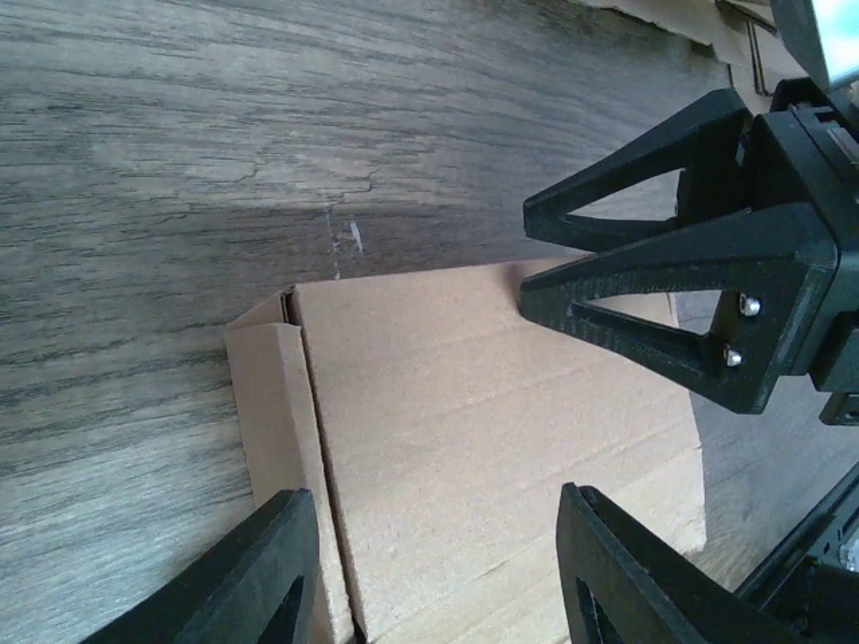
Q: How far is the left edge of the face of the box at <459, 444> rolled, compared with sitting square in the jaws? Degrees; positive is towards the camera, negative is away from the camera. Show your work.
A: Normal (right, down, forward): (0.57, -0.14, -0.81)
Line between the fingertips: (1.00, -0.01, -0.02)
Result: 36
